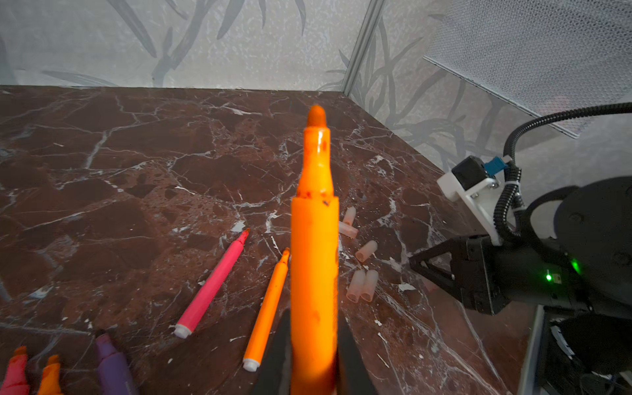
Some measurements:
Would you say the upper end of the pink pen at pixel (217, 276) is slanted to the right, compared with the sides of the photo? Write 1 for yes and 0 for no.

1

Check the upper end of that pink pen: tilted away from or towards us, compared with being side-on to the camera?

Away.

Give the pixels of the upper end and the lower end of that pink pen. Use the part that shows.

(248, 228) and (179, 337)

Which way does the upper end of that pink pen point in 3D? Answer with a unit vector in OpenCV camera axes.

(0.25, -0.61, 0.75)

